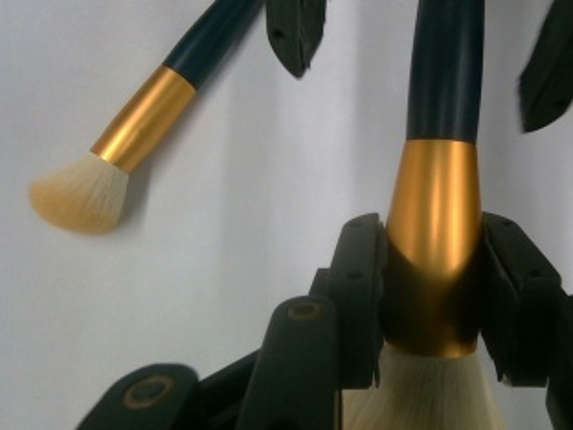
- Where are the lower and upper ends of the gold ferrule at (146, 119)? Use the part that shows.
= (109, 162) and (181, 77)
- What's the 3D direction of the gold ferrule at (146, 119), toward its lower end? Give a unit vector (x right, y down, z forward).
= x=-0.53, y=0.83, z=-0.17
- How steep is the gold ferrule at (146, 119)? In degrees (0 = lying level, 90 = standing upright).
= 6°
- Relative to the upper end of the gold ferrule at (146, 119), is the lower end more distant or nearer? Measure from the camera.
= nearer
